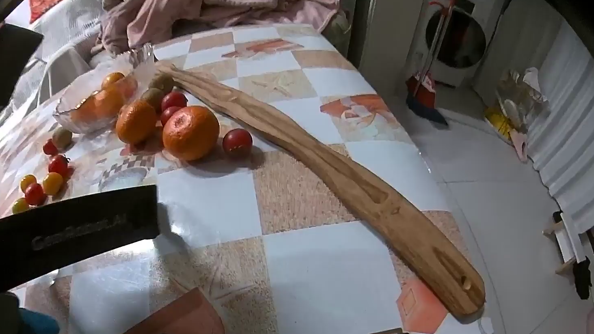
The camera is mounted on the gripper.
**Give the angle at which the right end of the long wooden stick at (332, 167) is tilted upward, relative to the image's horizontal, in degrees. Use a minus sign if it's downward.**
-37

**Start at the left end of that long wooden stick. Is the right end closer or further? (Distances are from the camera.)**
Closer

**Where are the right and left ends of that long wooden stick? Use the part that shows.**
(478, 310) and (155, 66)

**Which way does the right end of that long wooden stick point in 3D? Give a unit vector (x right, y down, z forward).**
[0.69, 0.54, -0.48]

